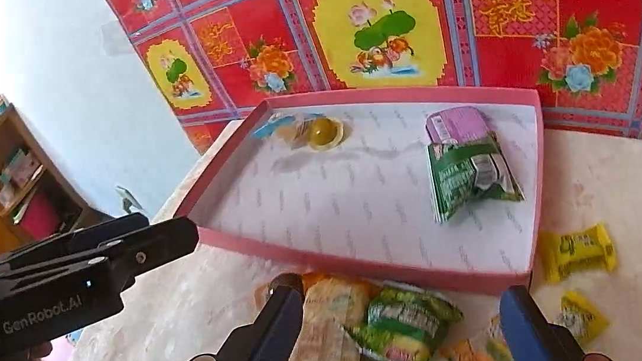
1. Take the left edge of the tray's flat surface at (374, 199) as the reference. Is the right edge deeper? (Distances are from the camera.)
No.
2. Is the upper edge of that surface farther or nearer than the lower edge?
Farther.
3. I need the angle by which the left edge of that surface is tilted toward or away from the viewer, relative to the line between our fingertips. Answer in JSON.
{"direction": "away", "degrees": 12}
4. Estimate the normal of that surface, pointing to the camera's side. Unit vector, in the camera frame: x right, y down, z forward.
[-0.36, -0.68, -0.64]
